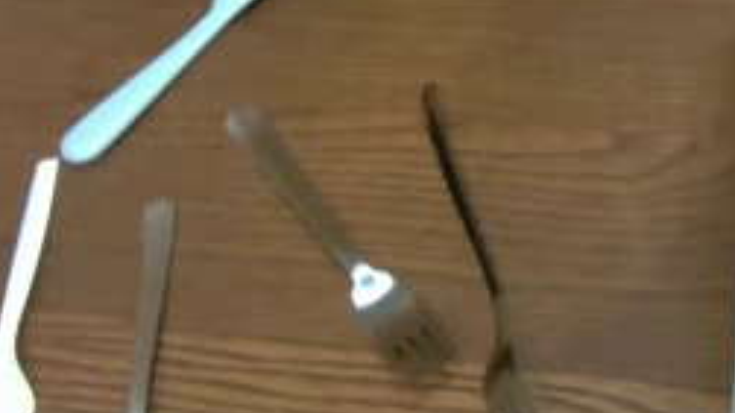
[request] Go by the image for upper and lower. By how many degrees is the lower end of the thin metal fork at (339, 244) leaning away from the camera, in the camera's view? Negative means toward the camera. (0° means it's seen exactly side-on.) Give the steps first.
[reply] Ends: lower (436, 371); upper (236, 110)
Axis, upper to lower (right, down, forward): x=0.48, y=0.62, z=-0.62
Result: -39
